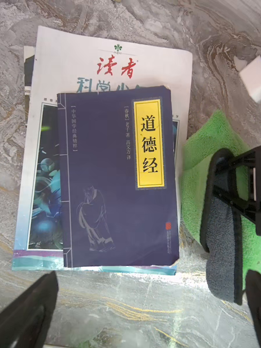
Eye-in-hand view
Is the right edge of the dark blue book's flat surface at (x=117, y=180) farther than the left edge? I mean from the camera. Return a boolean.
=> False
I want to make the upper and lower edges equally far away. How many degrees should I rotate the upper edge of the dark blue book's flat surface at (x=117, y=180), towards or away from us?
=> Turn it 1 degree towards us.
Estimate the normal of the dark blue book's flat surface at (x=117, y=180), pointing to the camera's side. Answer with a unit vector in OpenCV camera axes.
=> [-0.18, -0.04, -0.98]
